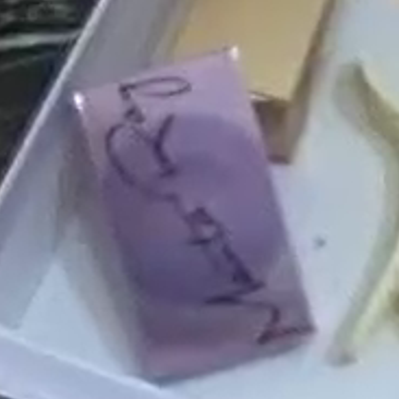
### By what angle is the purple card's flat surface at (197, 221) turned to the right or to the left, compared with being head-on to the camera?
to the left by 1°

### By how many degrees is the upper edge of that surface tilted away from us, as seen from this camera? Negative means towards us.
0

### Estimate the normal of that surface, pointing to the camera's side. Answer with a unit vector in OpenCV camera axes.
x=-0.01, y=-0.02, z=-1.00

